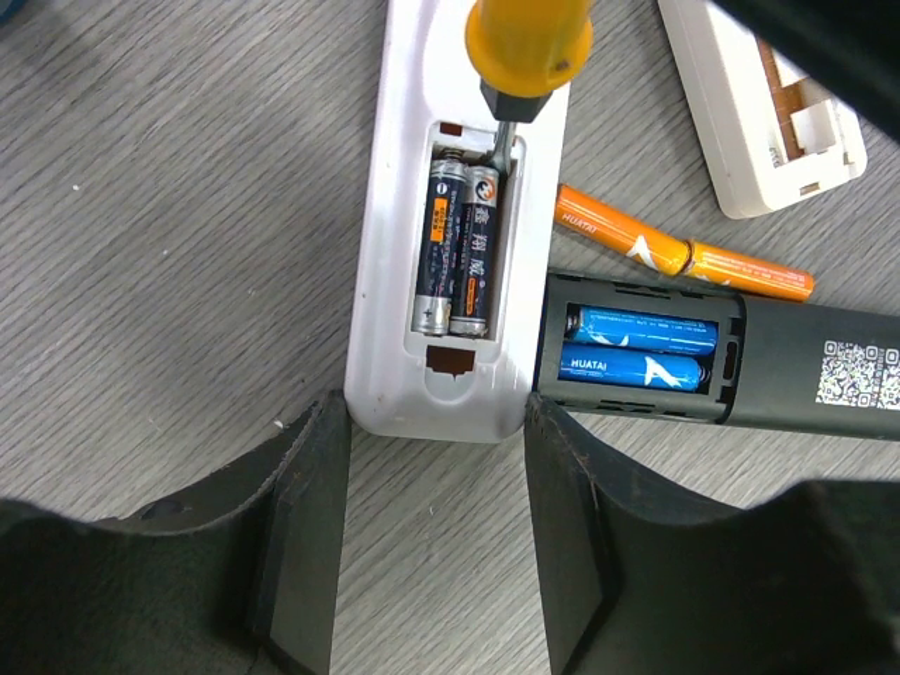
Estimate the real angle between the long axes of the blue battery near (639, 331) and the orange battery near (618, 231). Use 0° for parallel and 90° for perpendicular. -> 16°
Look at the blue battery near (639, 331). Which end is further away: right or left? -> right
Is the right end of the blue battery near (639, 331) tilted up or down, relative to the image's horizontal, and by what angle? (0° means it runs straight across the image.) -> 7° down
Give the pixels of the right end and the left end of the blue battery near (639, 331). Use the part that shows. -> (717, 341) and (566, 322)
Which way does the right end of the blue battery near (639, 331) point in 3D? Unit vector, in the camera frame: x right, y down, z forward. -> [0.98, 0.11, 0.17]
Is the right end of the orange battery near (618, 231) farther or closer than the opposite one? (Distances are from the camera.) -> farther
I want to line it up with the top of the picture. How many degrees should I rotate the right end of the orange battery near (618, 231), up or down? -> turn it 26° up
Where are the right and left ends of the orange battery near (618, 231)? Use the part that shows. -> (686, 264) and (553, 200)
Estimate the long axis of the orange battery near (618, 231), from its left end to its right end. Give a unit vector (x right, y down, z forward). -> [0.91, 0.38, 0.17]
